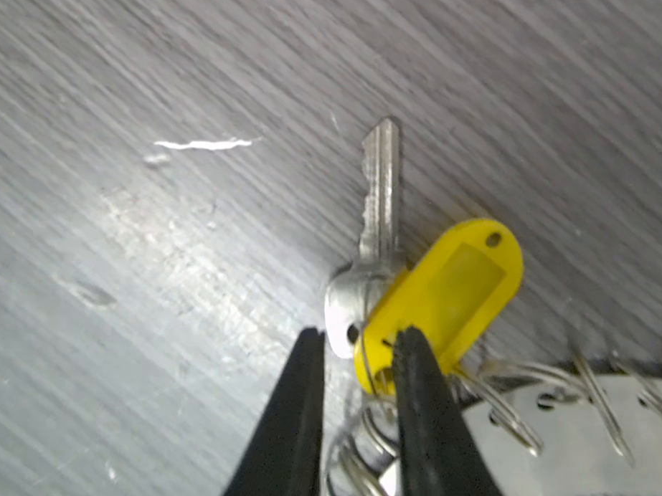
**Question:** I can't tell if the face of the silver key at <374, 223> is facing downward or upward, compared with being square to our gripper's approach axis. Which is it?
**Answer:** up

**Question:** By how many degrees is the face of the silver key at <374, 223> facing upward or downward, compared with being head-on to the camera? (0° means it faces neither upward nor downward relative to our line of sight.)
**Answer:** 22 deg down

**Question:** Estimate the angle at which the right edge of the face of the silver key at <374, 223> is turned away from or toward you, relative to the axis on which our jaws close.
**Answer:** 6 deg toward

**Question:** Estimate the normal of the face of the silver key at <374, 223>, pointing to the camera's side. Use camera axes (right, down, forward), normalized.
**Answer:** (-0.16, 0.41, -0.90)

